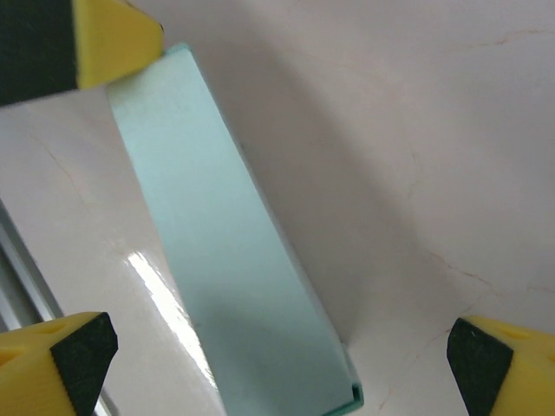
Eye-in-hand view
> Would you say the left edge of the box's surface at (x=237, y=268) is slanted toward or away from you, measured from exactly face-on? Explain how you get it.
Normal (right, down, forward): x=-0.16, y=-0.22, z=-0.96
Result: away
